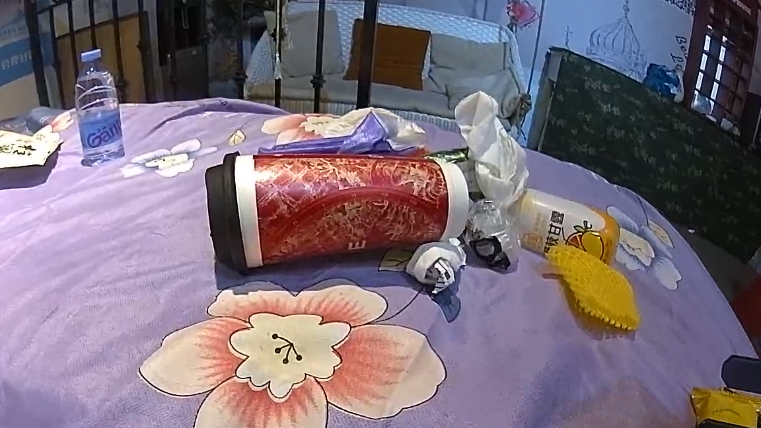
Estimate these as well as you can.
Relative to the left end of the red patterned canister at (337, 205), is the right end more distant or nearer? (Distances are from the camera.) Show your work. Ends: right (467, 199); left (208, 221)
Axis, left to right (right, down, forward): (0.95, -0.08, 0.31)
Result: more distant
